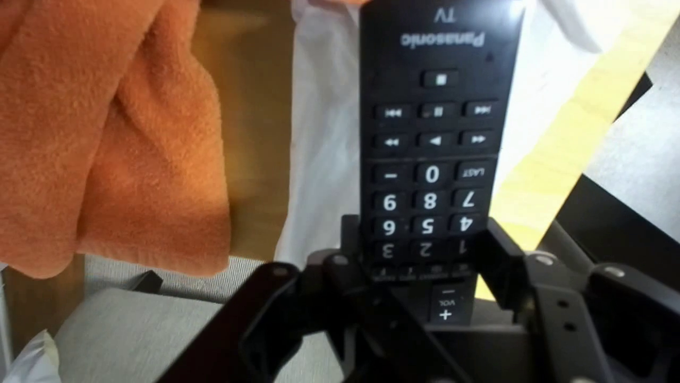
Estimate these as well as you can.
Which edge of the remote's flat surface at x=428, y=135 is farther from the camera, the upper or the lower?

The lower edge.

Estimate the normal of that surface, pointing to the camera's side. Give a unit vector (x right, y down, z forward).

x=0.03, y=0.44, z=-0.90

